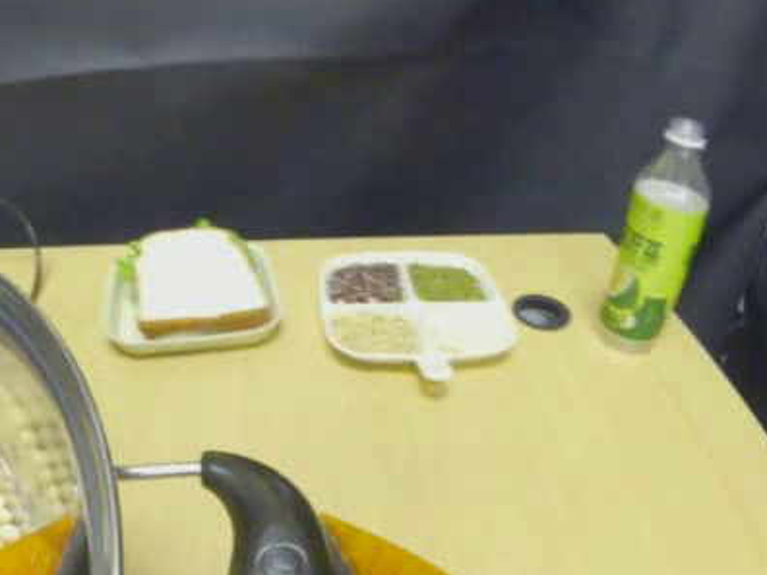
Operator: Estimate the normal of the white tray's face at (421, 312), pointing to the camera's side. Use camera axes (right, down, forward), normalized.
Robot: [0.05, -0.80, -0.60]
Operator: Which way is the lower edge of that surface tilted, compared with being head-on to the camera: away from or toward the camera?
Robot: Toward
